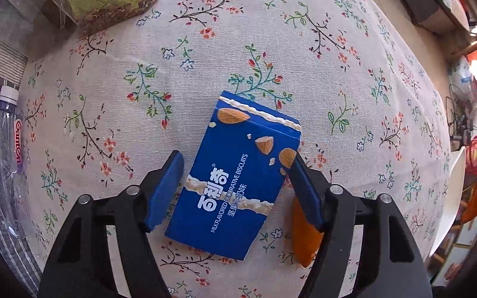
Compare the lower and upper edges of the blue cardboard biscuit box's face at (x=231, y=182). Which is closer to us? upper
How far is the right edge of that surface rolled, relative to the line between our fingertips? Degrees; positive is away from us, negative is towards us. 3
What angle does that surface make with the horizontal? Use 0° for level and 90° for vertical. 3°
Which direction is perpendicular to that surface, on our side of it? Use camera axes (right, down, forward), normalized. [0.09, 0.09, -0.99]
